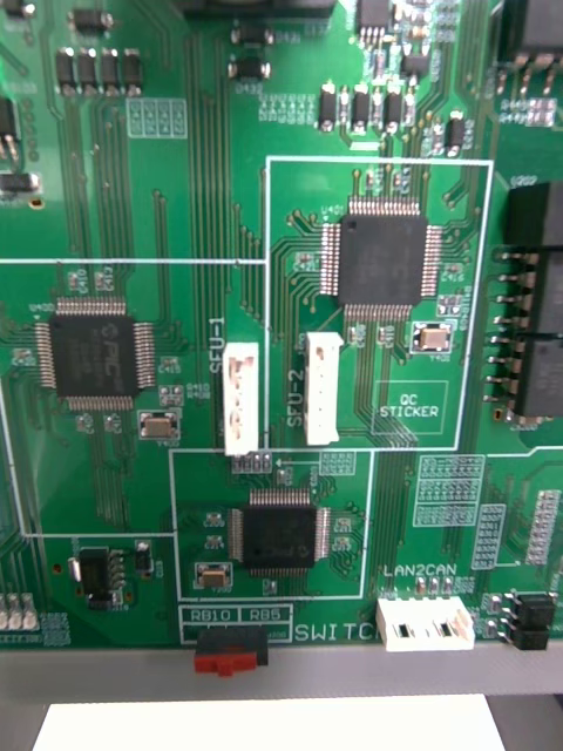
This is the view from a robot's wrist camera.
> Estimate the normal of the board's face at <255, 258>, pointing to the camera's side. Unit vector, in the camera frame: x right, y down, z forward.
x=0.04, y=0.27, z=-0.96
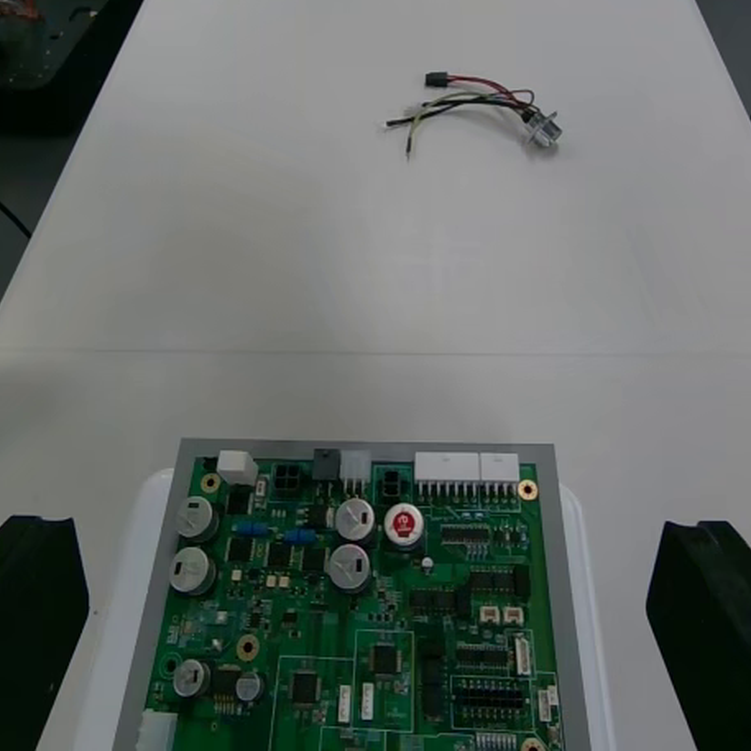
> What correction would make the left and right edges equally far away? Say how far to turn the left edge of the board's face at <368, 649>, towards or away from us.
Turn it towards us by 6 degrees.
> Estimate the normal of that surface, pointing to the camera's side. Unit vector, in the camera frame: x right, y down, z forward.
x=-0.10, y=-0.39, z=-0.91
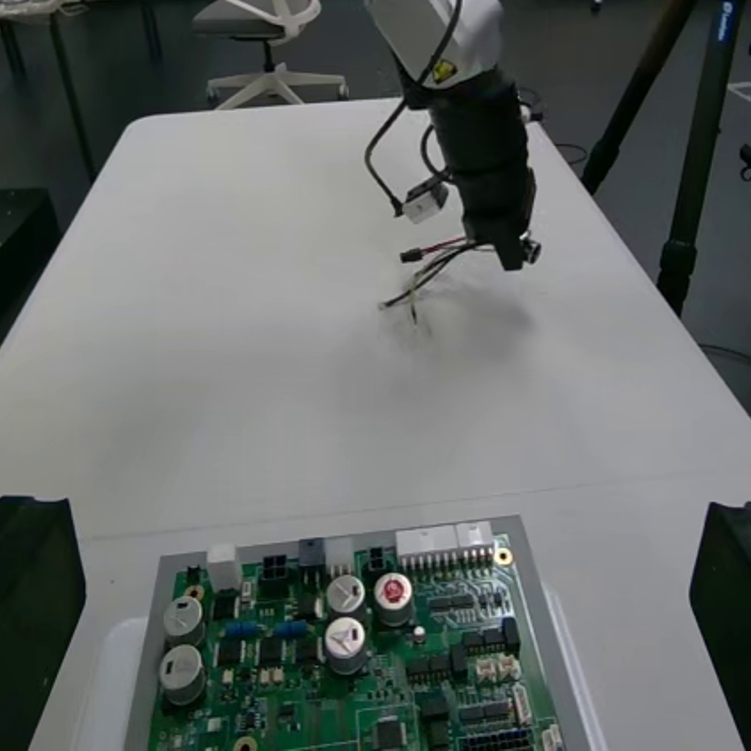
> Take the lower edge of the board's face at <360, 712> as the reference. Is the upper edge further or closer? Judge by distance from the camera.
Further.
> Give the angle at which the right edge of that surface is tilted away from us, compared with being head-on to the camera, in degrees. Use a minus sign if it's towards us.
-4
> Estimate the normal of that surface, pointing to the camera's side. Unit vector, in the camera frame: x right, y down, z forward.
x=-0.05, y=-0.69, z=-0.72
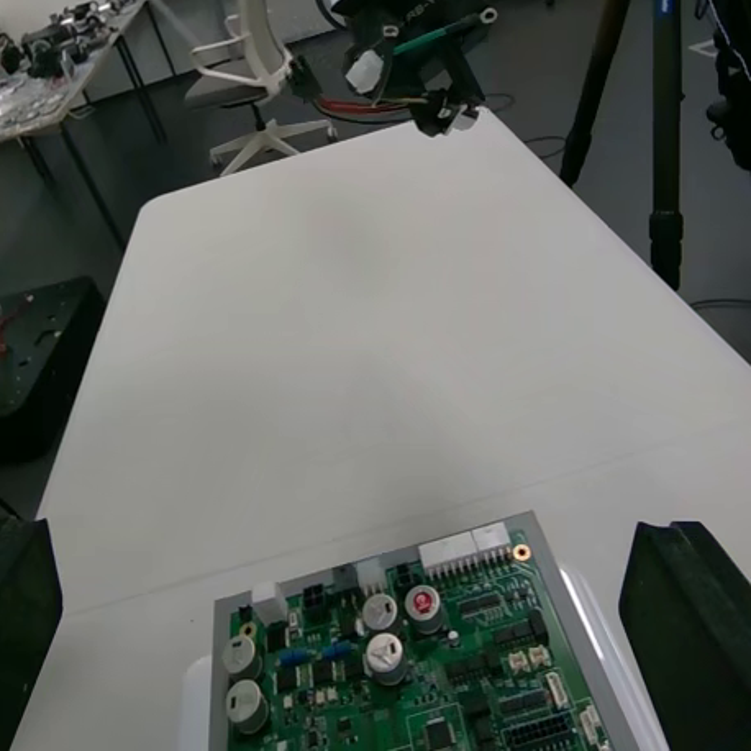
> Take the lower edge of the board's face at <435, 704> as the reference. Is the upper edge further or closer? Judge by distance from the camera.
Further.
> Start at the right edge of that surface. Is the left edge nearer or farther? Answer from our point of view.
Farther.
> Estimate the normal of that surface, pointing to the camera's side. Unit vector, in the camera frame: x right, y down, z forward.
x=-0.23, y=-0.67, z=-0.70
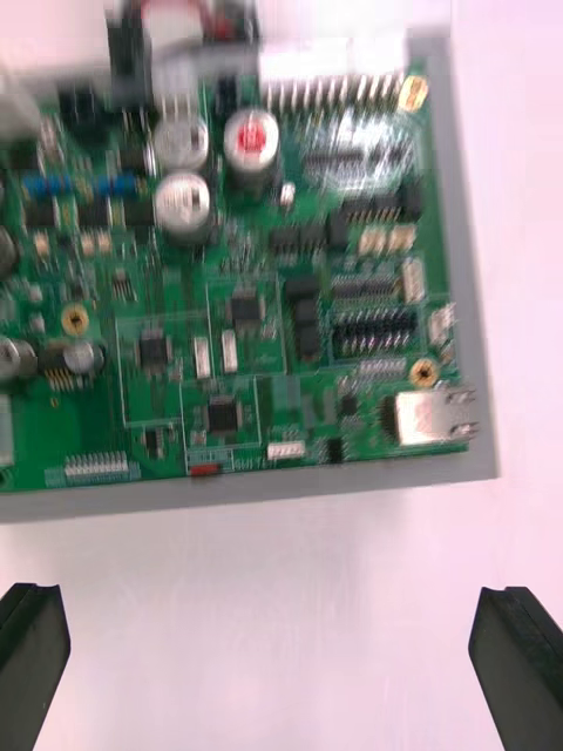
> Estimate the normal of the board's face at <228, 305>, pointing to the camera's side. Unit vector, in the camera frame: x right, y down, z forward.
x=-0.02, y=-0.01, z=-1.00
